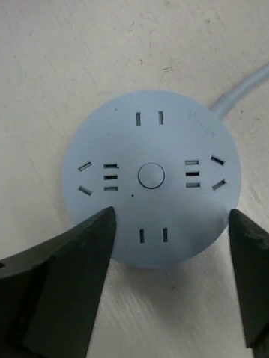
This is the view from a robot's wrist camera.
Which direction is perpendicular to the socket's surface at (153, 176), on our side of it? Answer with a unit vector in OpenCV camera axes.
(-0.16, -0.13, -0.98)

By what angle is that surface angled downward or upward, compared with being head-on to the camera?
upward by 8°

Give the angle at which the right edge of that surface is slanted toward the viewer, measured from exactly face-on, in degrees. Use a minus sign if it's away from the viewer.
5

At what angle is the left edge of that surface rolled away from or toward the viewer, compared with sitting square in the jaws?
0°

